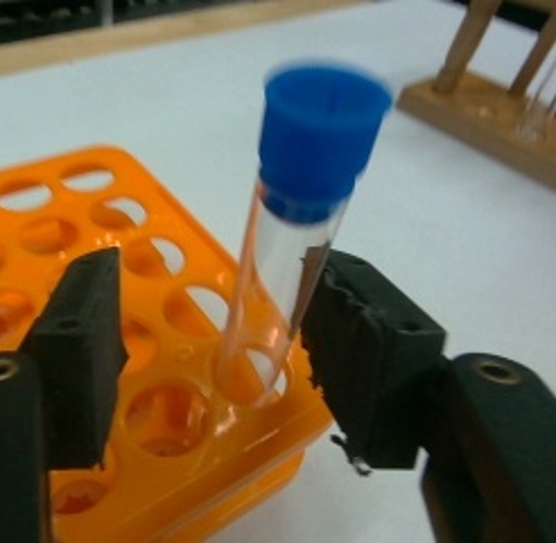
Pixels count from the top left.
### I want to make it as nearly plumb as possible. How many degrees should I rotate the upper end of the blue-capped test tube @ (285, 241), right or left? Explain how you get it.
Ends: upper (338, 66); lower (236, 402)
Axis, lower to upper (right, down, forward): [0.20, -0.66, -0.72]
Up: [0.21, -0.70, -0.68]
Result: 0 degrees

